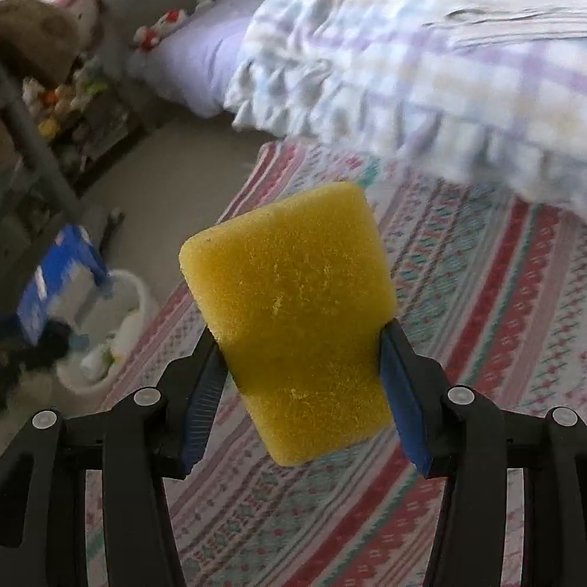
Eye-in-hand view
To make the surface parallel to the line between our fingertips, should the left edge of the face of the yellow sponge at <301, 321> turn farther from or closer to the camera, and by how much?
Turn it 5 degrees farther from the camera
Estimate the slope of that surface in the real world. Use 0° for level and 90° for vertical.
51 degrees
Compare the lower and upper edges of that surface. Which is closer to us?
The upper edge
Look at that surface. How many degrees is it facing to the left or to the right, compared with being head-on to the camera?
5 degrees to the right
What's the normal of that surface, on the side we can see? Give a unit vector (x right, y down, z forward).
(0.07, 0.21, -0.98)
